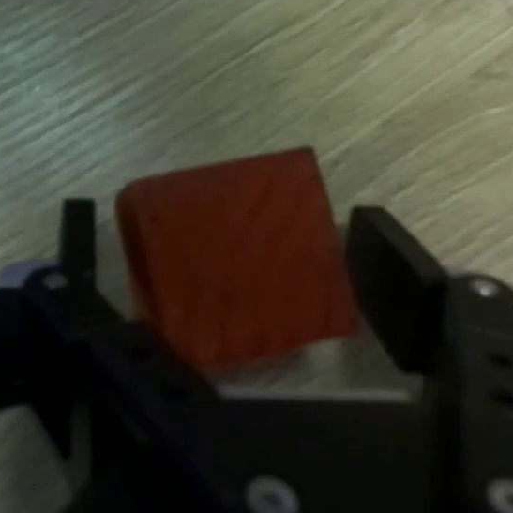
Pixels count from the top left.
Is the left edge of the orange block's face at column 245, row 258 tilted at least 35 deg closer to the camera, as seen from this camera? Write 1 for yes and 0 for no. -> 0
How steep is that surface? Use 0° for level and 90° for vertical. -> 1 deg
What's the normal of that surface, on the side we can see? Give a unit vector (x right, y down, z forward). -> [0.28, -0.03, -0.96]
